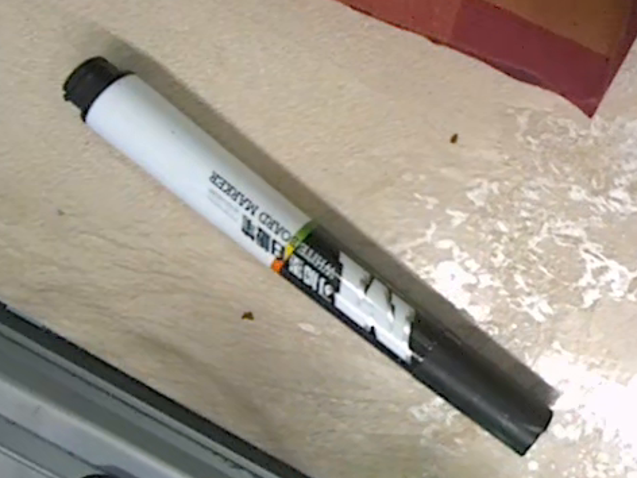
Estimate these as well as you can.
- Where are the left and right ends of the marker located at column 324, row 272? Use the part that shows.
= column 73, row 70 and column 535, row 441
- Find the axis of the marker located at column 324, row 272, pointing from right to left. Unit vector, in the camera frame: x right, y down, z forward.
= [-0.76, -0.64, 0.12]
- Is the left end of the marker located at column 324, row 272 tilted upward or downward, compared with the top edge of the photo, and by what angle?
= up by 39°
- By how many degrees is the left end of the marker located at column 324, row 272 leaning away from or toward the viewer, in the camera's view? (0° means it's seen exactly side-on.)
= away by 6°
